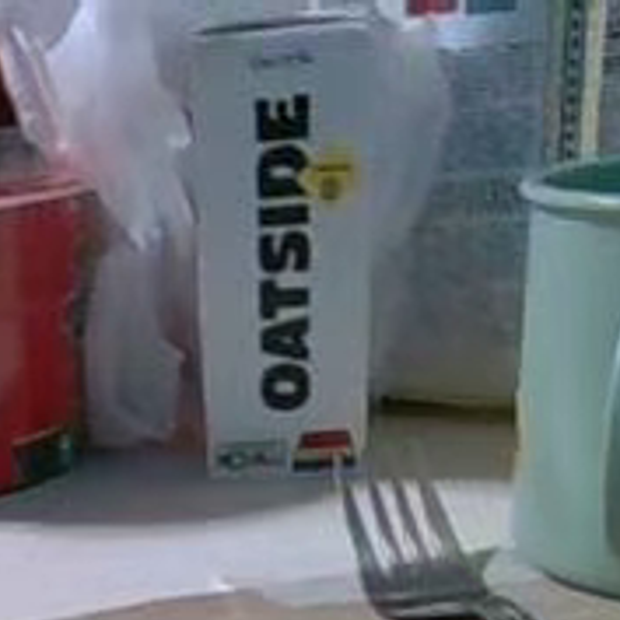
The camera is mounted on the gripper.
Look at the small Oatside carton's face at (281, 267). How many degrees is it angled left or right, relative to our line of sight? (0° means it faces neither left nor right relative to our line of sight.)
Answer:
0°
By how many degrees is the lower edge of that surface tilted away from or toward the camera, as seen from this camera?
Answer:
14° away
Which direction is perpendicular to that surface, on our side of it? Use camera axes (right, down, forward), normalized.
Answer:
[0.01, 0.27, -0.96]
